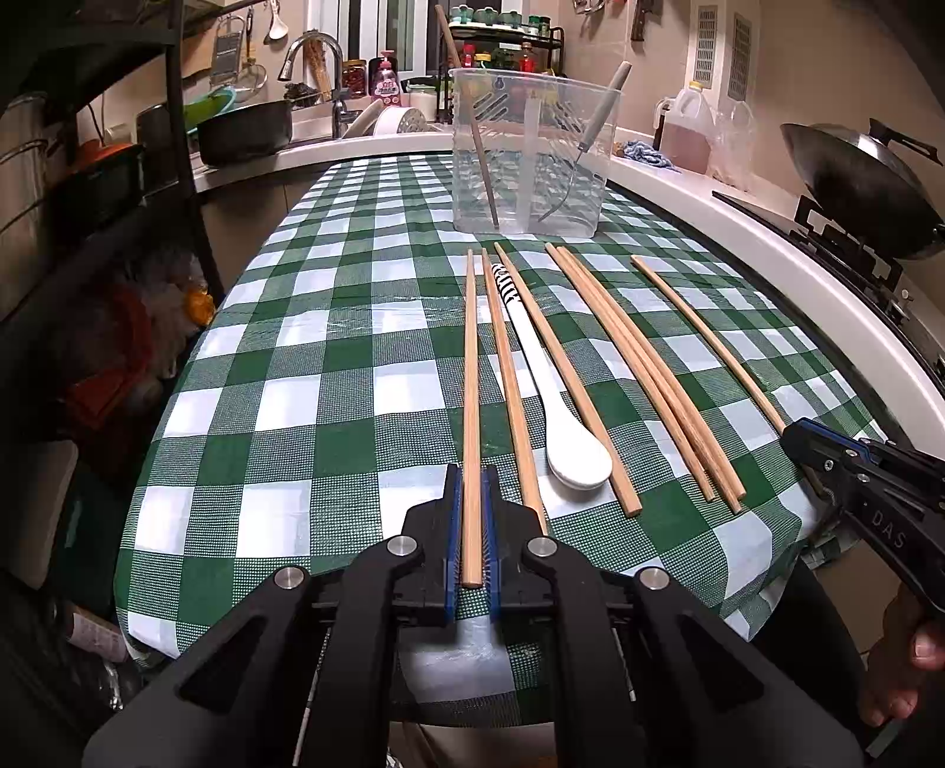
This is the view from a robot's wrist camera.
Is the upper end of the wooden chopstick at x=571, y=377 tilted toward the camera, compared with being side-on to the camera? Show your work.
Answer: Ends: upper x=495, y=244; lower x=636, y=514
Axis, lower to upper (right, down, forward): [-0.17, -0.68, 0.71]
Result: No.
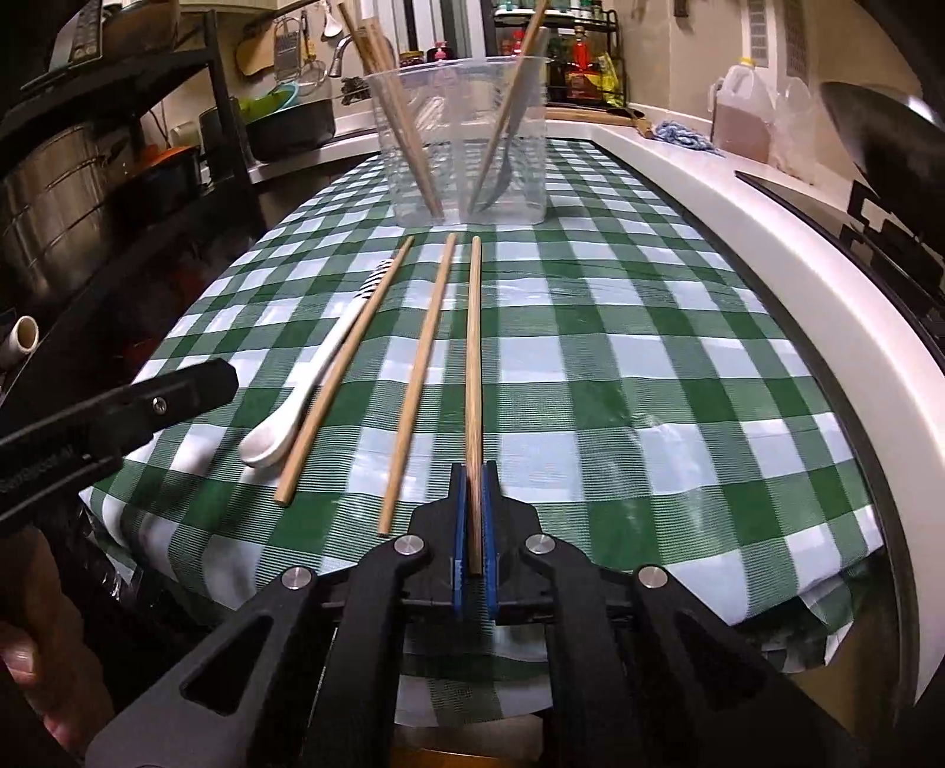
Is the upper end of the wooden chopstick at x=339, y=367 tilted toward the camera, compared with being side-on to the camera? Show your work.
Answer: Ends: upper x=413, y=236; lower x=278, y=504
Axis, lower to upper (right, down, forward): [0.11, -0.71, 0.69]
Result: No.
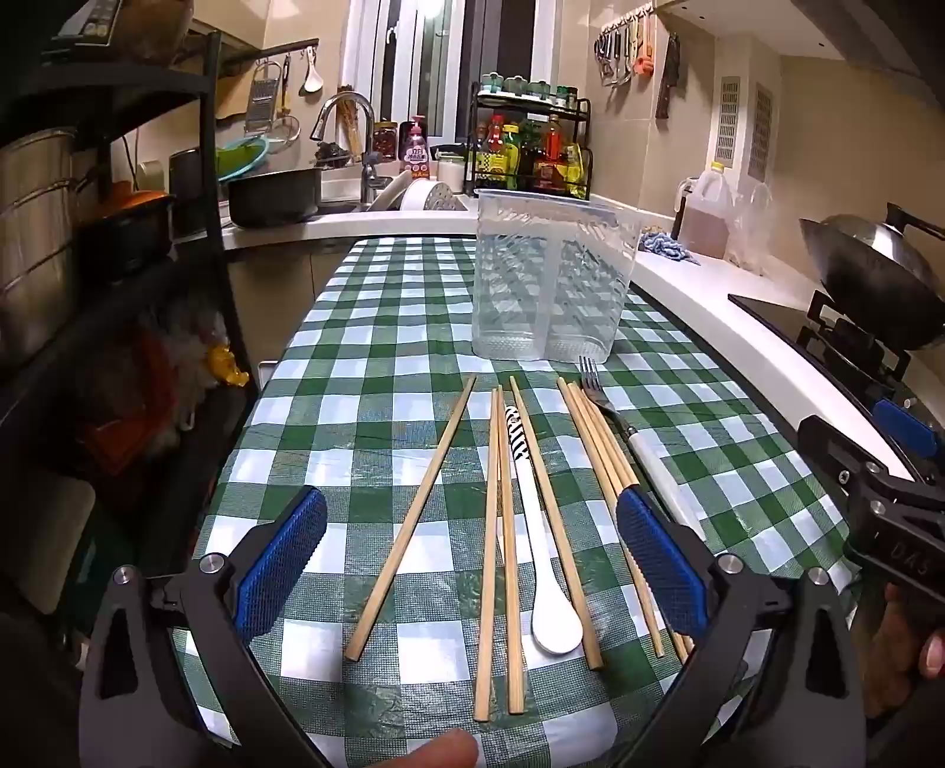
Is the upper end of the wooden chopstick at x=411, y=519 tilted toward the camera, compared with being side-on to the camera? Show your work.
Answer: Ends: upper x=474, y=375; lower x=349, y=660
Axis, lower to upper (right, down, forward): [0.24, -0.55, 0.80]
Result: No.
